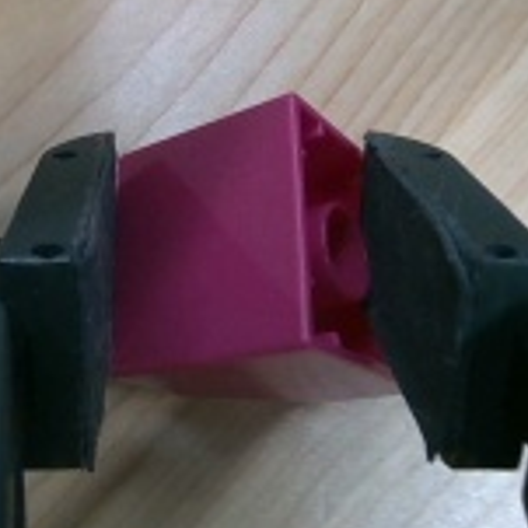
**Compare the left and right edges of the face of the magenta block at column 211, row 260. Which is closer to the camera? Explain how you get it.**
Normal (right, down, forward): x=-0.55, y=-0.23, z=-0.80
Result: the right edge

